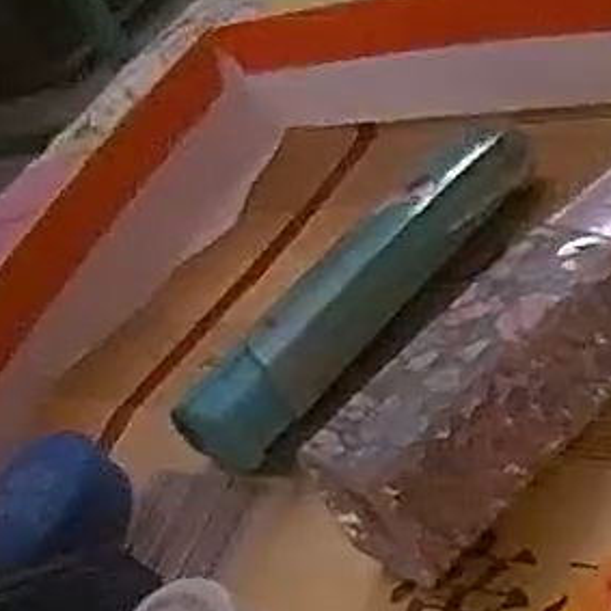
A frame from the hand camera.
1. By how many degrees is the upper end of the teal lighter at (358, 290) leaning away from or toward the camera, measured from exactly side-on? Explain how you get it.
Ends: upper (521, 130); lower (205, 459)
Axis, lower to upper (right, down, forward): x=0.66, y=-0.65, z=0.37
Result: Away by 25°
